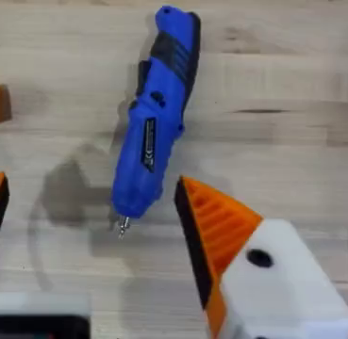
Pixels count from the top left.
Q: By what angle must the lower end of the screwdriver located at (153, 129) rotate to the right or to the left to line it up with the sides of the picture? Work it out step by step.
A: Ends: lower (121, 237); upper (188, 9)
Result: Turn it right by 16°.
